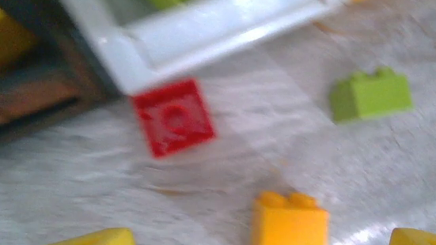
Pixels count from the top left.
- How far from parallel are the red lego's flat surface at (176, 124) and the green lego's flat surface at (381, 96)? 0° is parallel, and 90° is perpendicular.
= 0°.
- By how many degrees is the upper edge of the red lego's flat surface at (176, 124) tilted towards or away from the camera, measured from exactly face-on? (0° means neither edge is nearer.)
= Away by 4°.
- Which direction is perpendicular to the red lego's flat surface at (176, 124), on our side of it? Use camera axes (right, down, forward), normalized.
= [0.04, -0.08, -1.00]
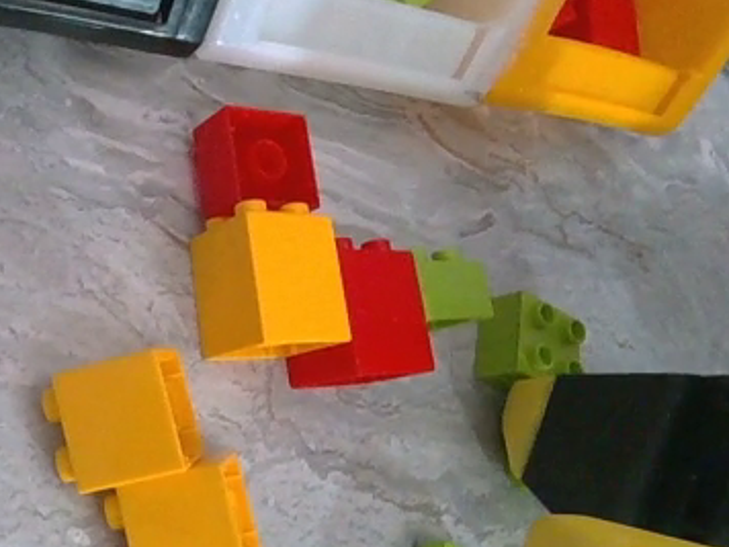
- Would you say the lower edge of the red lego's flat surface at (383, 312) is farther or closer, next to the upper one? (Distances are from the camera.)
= Closer.
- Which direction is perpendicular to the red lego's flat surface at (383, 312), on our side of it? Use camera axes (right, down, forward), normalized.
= [0.65, -0.24, -0.72]
